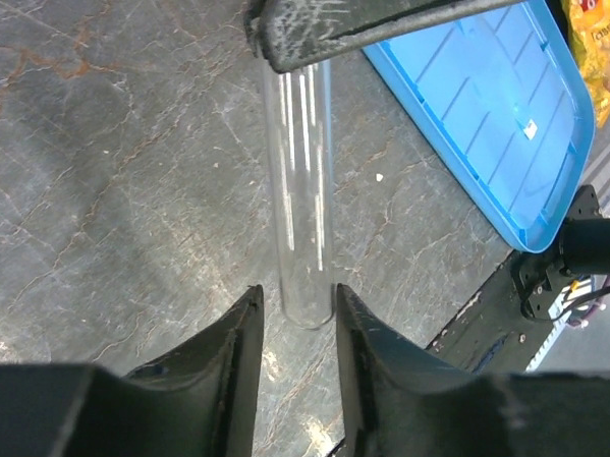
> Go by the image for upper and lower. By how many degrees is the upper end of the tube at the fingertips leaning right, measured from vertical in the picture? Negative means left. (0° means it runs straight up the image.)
-4
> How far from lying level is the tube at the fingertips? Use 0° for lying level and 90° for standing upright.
20°
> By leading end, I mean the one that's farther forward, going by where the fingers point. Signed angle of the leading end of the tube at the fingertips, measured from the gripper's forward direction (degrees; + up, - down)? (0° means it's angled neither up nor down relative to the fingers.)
65
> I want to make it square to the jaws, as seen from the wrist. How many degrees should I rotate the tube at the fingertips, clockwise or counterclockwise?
Turn it 4° clockwise
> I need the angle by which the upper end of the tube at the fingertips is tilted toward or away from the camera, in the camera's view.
20° toward the camera
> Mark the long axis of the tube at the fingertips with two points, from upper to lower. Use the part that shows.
column 292, row 55 and column 311, row 328
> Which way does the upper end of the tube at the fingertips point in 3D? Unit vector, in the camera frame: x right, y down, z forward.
(-0.06, -0.92, -0.38)
